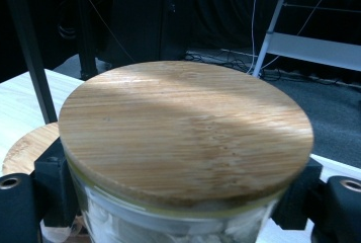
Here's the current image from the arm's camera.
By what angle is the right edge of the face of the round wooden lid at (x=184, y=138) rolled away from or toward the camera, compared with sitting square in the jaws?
1 deg away
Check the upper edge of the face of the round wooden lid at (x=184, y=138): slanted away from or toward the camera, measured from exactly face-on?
Away
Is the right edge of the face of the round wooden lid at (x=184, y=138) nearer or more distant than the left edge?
More distant
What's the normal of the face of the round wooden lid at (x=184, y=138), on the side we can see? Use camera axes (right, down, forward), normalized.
[0.12, -0.77, -0.63]
